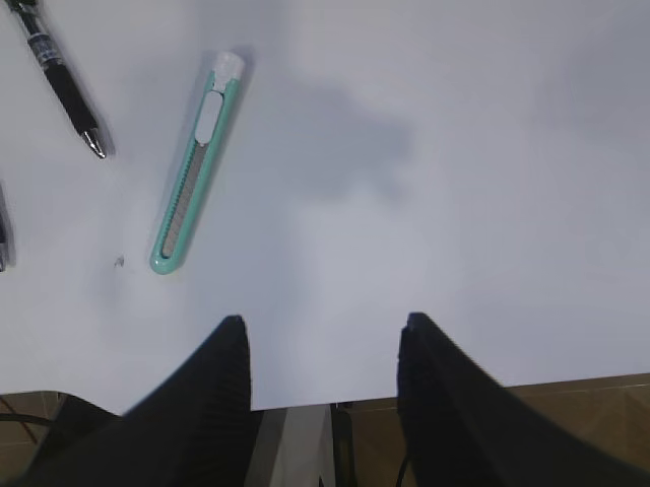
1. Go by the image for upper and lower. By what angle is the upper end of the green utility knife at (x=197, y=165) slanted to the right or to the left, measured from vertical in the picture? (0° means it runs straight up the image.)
18° right.
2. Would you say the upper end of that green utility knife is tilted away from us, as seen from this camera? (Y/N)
N
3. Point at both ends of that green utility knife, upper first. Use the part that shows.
(x=233, y=54) and (x=161, y=274)
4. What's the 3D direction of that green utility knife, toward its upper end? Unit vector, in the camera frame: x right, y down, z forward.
(0.35, -0.92, -0.20)
